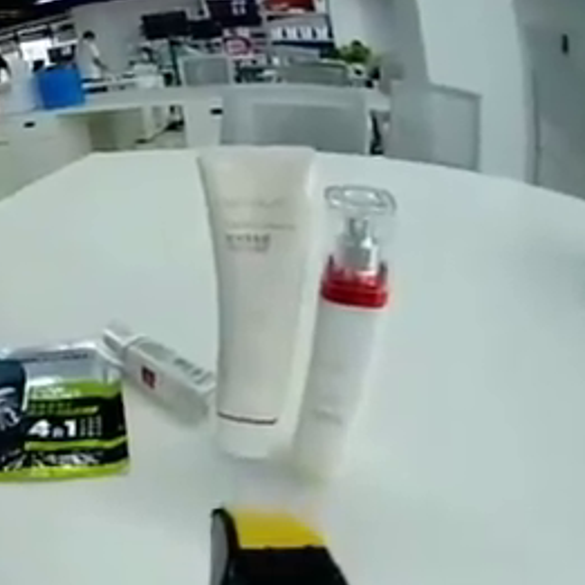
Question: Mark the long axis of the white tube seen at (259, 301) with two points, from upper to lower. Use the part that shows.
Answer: (254, 147) and (241, 454)

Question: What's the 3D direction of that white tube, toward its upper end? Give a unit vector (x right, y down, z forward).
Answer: [0.07, -0.92, -0.39]

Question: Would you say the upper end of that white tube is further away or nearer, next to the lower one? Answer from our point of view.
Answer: nearer

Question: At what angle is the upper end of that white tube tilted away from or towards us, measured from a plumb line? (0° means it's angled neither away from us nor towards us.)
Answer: away from us by 5°

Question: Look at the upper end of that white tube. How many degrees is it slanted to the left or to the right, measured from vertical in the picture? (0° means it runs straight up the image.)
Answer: to the right by 2°

